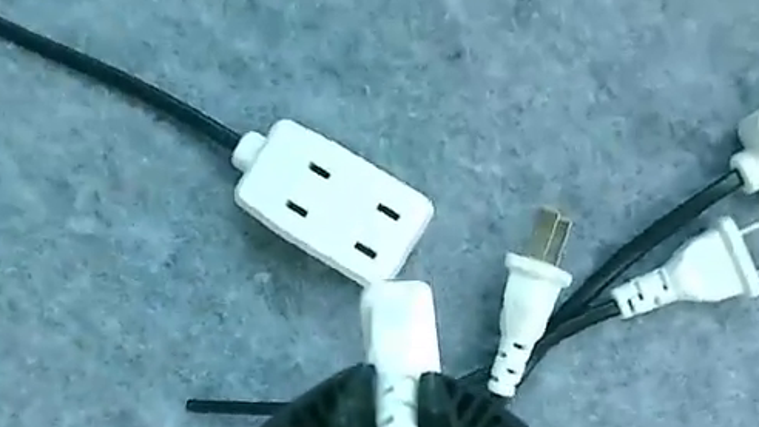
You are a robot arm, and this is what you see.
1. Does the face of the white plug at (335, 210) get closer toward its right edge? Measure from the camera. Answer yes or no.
Yes.
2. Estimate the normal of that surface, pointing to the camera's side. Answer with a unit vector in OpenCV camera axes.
x=-0.10, y=-0.05, z=-0.99
